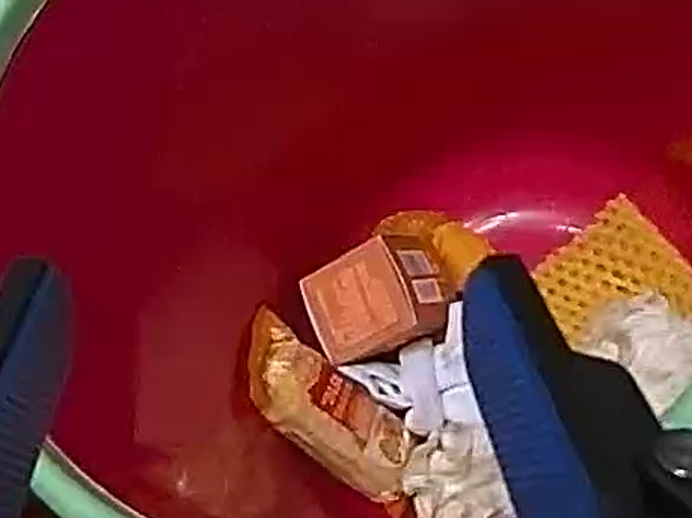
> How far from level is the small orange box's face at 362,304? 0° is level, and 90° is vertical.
27 degrees.
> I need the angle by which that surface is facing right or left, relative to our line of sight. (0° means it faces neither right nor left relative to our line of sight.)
Left by 25 degrees.
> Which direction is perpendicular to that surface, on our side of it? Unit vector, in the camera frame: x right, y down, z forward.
(-0.45, 0.00, -0.90)
